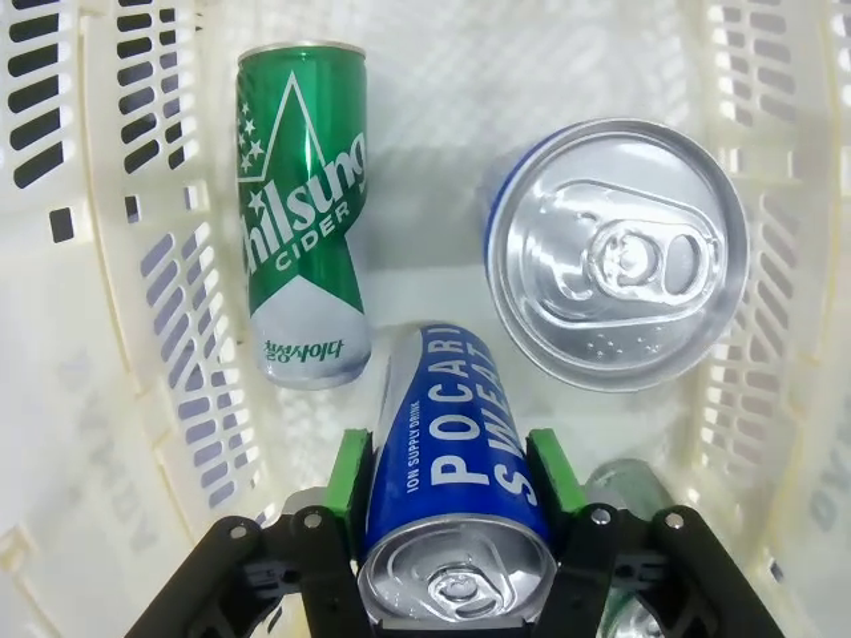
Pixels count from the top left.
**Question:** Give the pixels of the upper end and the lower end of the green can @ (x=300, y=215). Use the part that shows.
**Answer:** (x=302, y=41) and (x=309, y=389)

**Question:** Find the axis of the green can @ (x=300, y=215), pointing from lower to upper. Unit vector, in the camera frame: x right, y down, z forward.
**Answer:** (0.02, -0.95, -0.31)

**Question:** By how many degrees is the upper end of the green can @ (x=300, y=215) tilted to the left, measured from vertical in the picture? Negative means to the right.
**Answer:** 1

